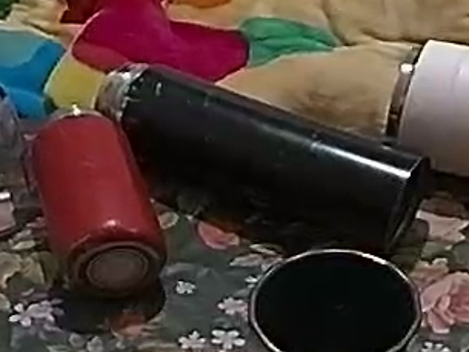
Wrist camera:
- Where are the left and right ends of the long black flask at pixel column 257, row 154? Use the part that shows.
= column 100, row 88 and column 416, row 211
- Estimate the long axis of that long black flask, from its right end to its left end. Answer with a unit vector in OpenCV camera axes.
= (-0.84, -0.37, 0.39)
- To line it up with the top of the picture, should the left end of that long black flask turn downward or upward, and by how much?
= turn it downward by 21°
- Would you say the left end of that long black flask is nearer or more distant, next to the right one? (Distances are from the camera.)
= more distant
